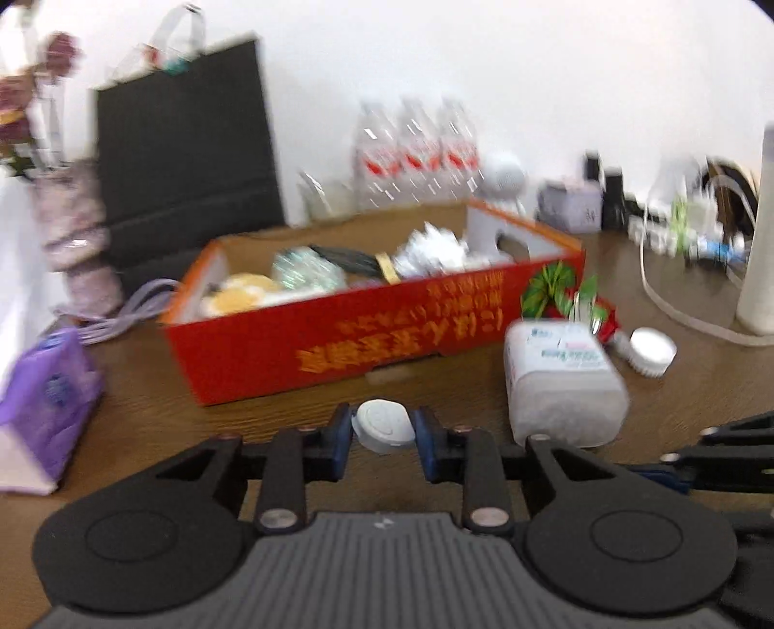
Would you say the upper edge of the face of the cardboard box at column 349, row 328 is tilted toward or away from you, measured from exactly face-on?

Toward

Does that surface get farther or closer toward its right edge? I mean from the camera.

Farther

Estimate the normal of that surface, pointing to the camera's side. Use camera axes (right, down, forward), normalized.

(0.26, 0.48, -0.84)

